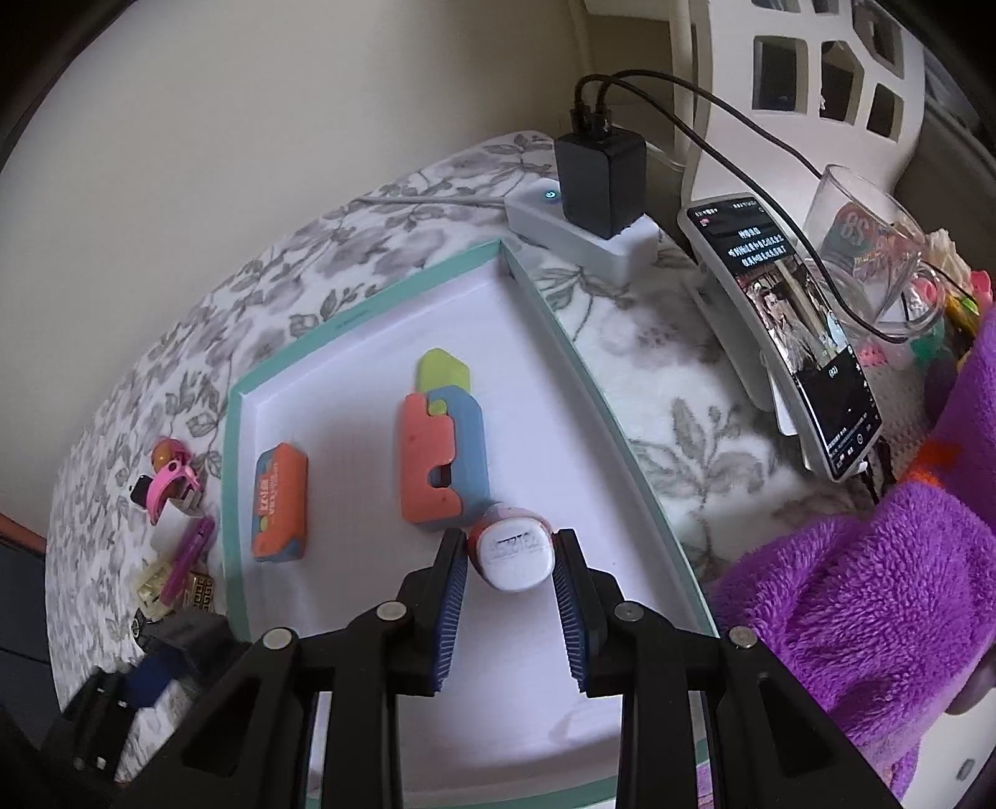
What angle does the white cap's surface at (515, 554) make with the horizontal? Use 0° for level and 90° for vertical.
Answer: 20 degrees
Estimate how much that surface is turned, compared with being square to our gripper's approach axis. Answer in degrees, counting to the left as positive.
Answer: -1
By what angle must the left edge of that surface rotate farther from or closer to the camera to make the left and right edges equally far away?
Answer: turn it farther from the camera by 3 degrees
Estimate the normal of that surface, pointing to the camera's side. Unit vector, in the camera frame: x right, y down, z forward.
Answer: x=0.01, y=-0.28, z=-0.96
